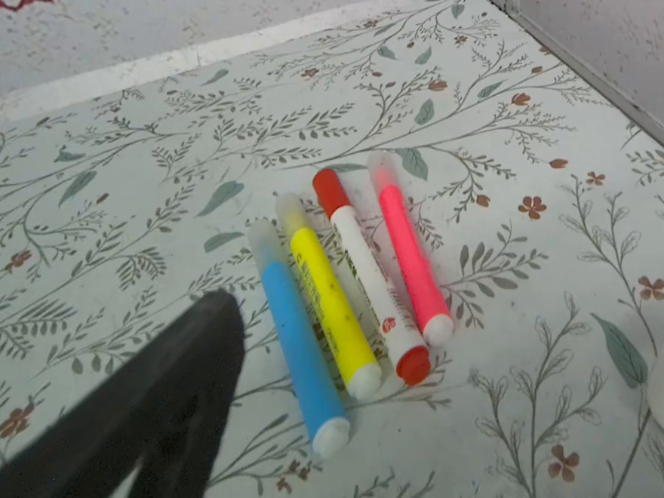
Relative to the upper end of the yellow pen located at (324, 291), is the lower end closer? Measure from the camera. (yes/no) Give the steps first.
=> Ends: lower (371, 396); upper (282, 195)
Axis, upper to lower (right, down, forward): [0.36, 0.61, -0.71]
Result: Yes
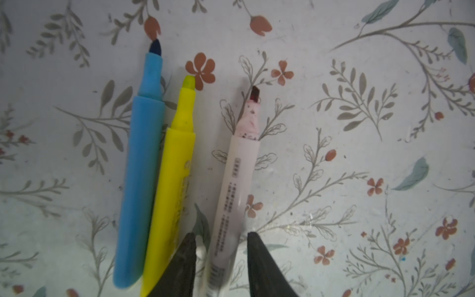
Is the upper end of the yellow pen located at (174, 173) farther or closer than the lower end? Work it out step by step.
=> Ends: upper (191, 76); lower (151, 296)
Axis, lower to upper (right, down, forward): [0.22, -0.97, -0.07]
Result: Closer
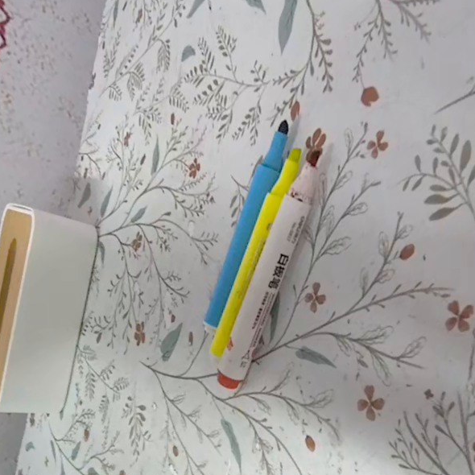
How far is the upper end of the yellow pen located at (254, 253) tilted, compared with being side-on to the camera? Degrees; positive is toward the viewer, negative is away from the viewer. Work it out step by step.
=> Ends: upper (295, 147); lower (213, 354)
Axis, lower to upper (right, down, forward): [0.39, -0.92, -0.11]
Result: 7
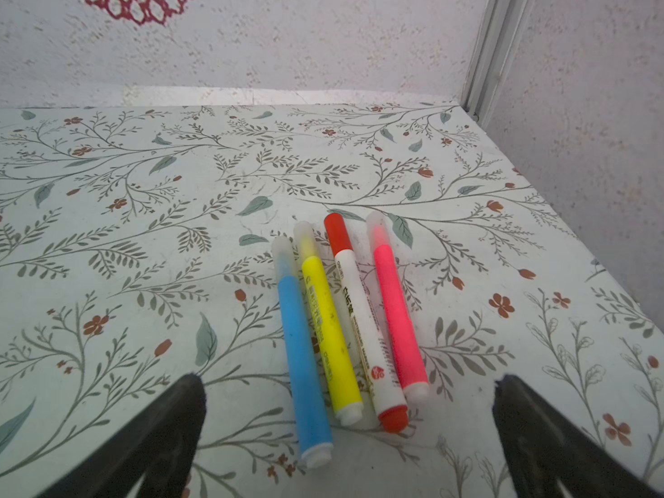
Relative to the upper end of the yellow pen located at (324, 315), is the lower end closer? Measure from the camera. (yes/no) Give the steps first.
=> Ends: lower (352, 424); upper (301, 221)
Axis, upper to lower (right, down, forward): [0.25, 0.72, -0.64]
Result: Yes
